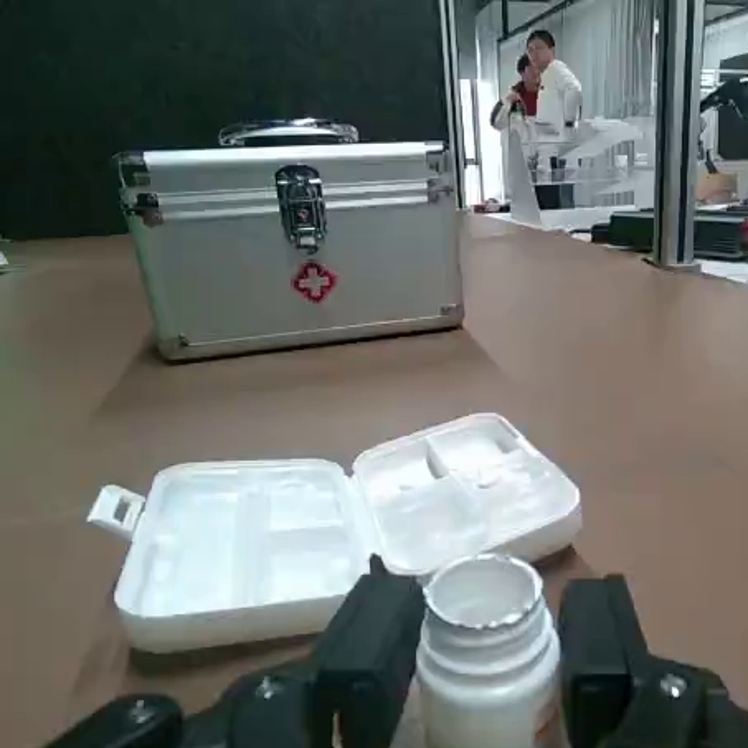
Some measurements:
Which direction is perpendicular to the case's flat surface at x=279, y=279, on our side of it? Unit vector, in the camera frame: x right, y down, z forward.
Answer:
(0.11, 0.29, -0.95)
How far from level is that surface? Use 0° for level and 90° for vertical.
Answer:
90 deg
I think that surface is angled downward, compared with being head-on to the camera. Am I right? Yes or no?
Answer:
Yes
